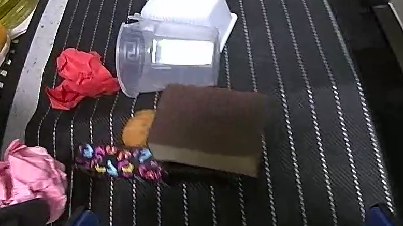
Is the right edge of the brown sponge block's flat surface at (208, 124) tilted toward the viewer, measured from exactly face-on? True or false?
True
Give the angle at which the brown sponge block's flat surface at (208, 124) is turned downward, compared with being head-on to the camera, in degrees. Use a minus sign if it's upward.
-26
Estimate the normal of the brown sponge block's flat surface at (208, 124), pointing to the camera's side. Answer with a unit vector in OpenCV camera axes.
(-0.15, -0.47, -0.87)
